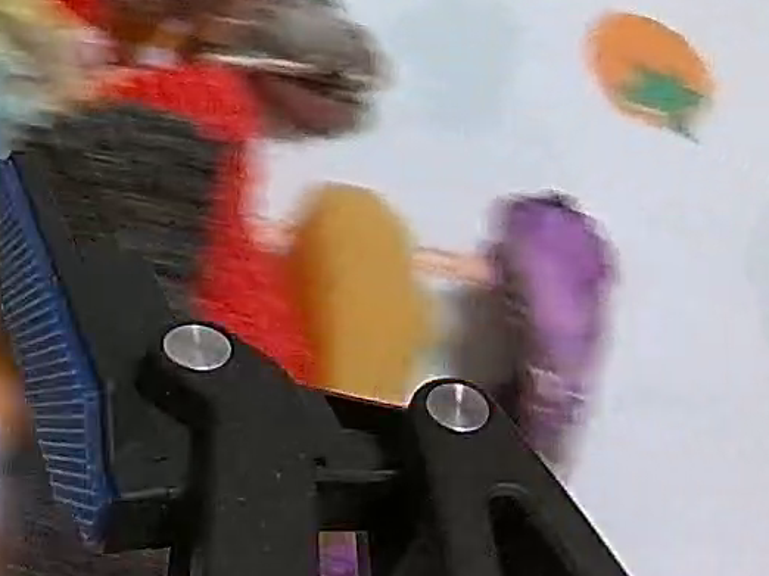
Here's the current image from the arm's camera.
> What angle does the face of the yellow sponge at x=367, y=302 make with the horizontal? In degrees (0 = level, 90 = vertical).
8 degrees
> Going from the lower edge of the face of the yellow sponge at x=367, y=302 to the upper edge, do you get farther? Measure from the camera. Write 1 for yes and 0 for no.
1
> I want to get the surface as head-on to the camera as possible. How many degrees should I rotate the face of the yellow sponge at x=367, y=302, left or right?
turn it 12 degrees left
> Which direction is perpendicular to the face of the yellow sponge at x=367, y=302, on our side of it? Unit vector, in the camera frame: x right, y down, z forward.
x=0.21, y=-0.44, z=-0.87
